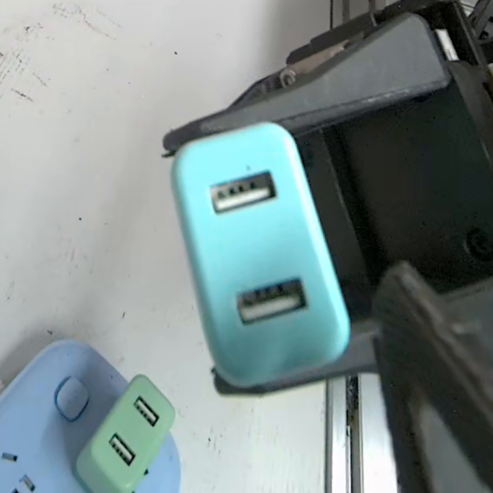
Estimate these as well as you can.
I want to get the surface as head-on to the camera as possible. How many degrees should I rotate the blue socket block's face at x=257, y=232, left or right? Turn it left by 6 deg.
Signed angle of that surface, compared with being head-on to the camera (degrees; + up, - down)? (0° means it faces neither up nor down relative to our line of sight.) -4
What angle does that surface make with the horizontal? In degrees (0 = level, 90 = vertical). 34 deg.
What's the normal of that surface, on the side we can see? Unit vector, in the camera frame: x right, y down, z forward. (0.08, 0.09, -0.99)
